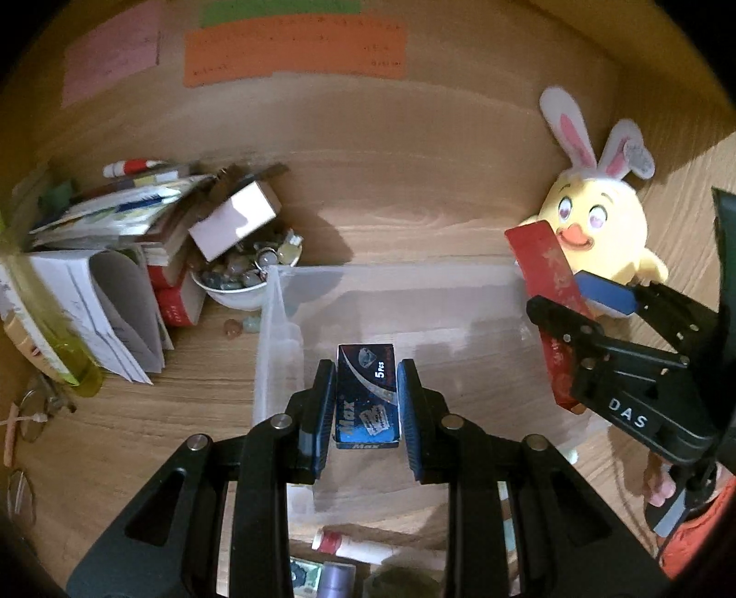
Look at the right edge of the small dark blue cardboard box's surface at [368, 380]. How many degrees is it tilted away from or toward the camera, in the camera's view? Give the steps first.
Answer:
Normal (right, down, forward): x=0.05, y=-0.68, z=-0.73
Result: Away by 3 degrees
